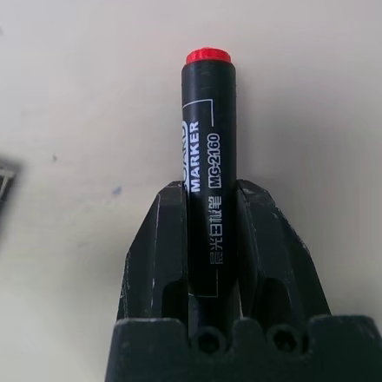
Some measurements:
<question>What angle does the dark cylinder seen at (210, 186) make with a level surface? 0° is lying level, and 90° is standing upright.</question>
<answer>4°</answer>
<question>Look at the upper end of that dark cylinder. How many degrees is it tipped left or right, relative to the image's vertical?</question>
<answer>1° left</answer>
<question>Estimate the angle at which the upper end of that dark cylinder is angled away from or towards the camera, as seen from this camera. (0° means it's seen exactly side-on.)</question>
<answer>3° away from the camera</answer>
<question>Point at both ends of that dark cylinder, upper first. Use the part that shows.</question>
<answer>(208, 48) and (212, 330)</answer>
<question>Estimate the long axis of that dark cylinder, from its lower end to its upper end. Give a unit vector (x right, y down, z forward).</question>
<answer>x=-0.01, y=-1.00, z=0.04</answer>
